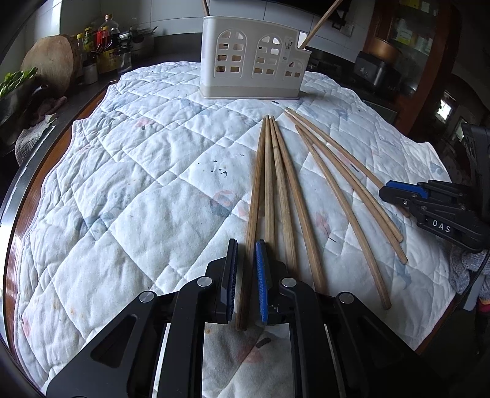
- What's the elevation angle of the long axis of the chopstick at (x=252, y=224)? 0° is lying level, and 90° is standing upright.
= 1°.
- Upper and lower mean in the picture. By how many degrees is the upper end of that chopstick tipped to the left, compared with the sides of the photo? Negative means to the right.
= -7
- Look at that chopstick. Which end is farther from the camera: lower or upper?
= The upper end.
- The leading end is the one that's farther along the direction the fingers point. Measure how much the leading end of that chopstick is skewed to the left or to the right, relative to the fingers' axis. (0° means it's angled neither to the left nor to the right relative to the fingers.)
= 8° to the right.
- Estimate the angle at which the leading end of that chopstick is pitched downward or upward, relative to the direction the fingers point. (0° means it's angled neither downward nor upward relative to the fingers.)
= 36° upward.
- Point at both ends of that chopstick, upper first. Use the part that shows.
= (x=264, y=117) and (x=239, y=330)
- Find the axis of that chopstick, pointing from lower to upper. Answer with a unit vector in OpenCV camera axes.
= x=0.12, y=-0.78, z=0.61
